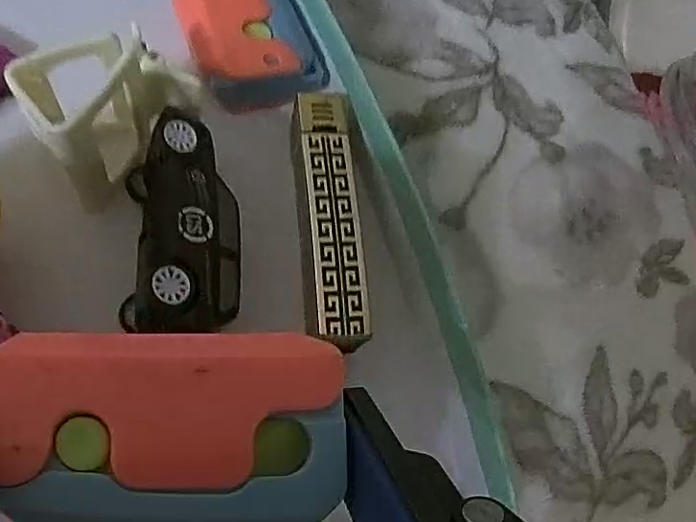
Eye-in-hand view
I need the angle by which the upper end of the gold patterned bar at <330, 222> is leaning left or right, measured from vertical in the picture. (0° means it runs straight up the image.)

Left by 5 deg.

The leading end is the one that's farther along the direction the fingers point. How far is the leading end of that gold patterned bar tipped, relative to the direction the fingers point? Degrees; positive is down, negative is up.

-52

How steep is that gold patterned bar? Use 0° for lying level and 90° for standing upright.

1 deg.

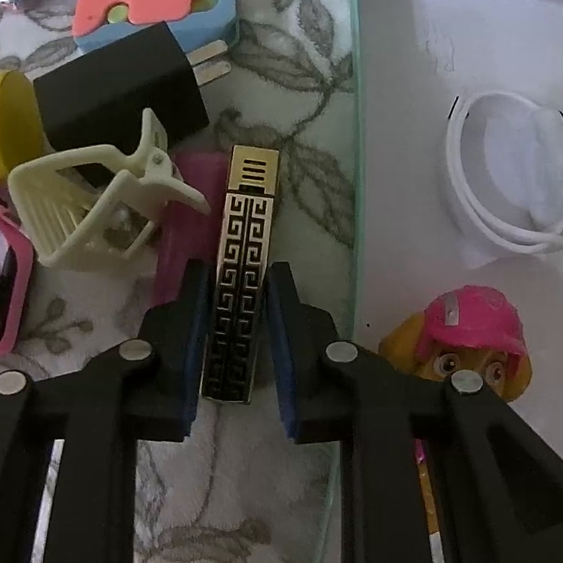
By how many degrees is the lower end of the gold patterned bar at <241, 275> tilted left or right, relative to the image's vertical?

Left by 7 deg.

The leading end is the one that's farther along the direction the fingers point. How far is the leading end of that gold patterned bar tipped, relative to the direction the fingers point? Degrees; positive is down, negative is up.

-62

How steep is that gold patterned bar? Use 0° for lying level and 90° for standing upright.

5 deg.

